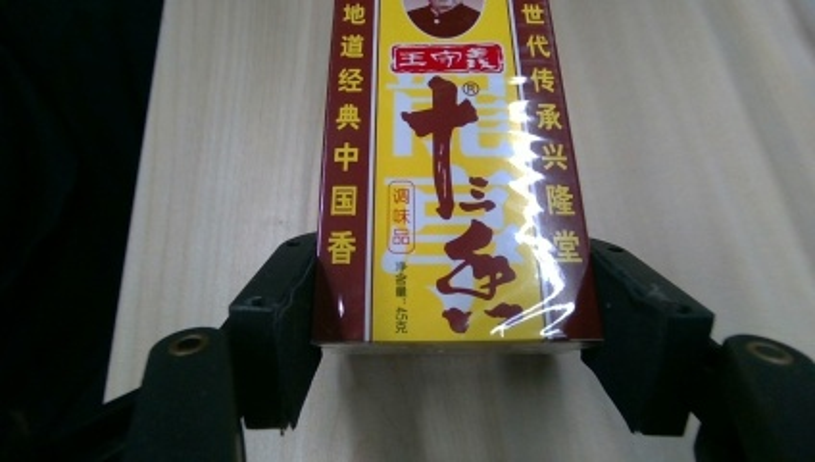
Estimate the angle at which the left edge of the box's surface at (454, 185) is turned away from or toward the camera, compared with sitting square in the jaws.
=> 1° away
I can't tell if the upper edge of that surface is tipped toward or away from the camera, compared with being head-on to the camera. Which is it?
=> Away
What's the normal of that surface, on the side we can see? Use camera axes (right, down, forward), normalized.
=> (-0.01, -0.32, -0.95)
